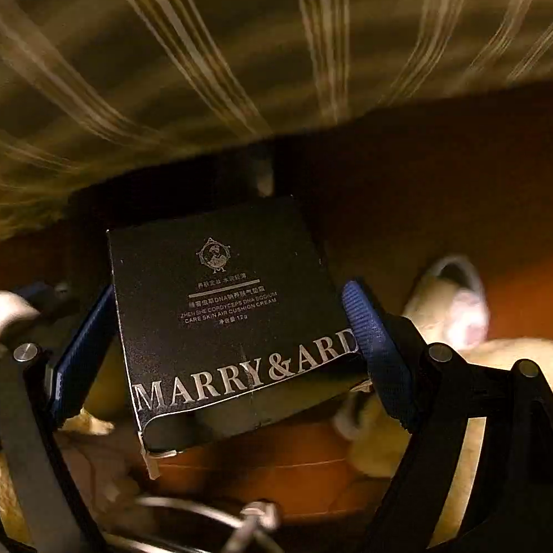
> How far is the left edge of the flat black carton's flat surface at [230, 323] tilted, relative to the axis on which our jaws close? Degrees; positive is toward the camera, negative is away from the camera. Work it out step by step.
Normal (right, down, forward): x=0.19, y=-0.44, z=-0.88
Line between the fingertips: x=0.99, y=-0.01, z=0.14
Result: 4
